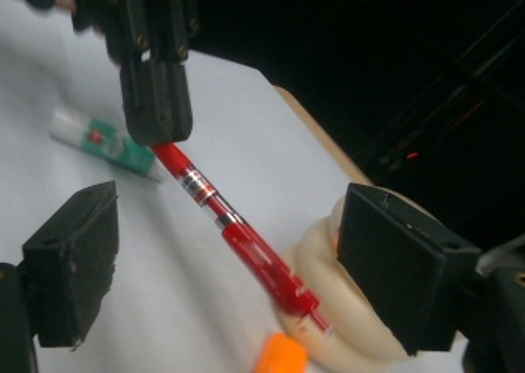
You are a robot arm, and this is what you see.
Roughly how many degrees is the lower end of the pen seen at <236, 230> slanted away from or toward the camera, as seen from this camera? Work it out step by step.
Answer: Ends: lower <322, 333>; upper <160, 140>
Axis, upper to lower (right, down, forward): x=0.65, y=0.70, z=-0.28
Result: toward by 15 degrees
